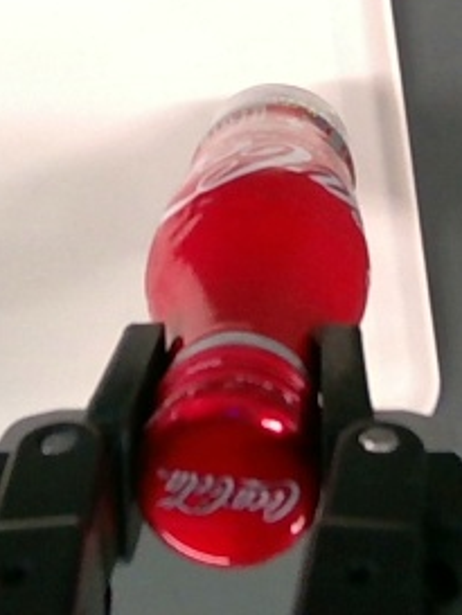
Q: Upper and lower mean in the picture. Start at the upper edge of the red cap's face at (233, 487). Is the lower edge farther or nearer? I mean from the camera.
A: farther
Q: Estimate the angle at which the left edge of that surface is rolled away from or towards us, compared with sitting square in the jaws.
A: 4 deg towards us
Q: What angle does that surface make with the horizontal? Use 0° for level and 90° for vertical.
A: 12 deg
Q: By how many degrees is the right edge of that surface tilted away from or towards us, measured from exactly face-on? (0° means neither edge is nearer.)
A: 0 deg
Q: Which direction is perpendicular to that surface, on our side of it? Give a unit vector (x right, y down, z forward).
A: (-0.01, 0.26, -0.97)
